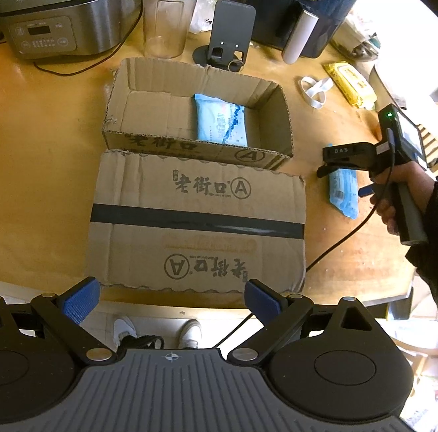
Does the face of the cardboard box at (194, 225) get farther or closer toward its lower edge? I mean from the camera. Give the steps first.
Normal (right, down, forward): x=0.30, y=-0.21, z=-0.93
Result: closer

